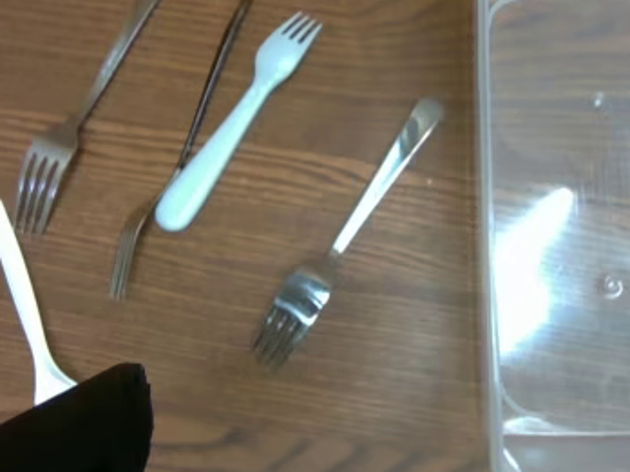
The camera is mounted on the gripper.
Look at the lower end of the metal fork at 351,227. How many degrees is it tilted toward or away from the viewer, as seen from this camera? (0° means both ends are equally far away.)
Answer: 8 degrees toward.
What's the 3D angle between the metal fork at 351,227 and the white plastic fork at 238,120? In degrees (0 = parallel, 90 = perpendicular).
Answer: 4 degrees.
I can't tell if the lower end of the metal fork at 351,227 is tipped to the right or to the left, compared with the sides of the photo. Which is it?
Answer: Left.
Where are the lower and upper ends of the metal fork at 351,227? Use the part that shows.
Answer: 260,363 and 436,100
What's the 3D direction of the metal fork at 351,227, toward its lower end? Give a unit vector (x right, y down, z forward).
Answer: x=-0.55, y=0.83, z=-0.08
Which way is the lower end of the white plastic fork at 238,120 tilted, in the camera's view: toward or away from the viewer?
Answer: Toward.
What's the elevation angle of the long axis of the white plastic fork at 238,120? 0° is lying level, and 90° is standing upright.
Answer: 1 degree.
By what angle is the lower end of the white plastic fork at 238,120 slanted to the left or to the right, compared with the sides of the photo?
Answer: 34 degrees left.
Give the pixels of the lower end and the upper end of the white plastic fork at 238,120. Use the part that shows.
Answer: 165,229 and 309,15
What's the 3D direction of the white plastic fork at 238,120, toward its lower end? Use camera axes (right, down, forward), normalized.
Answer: x=-0.50, y=0.86, z=-0.07
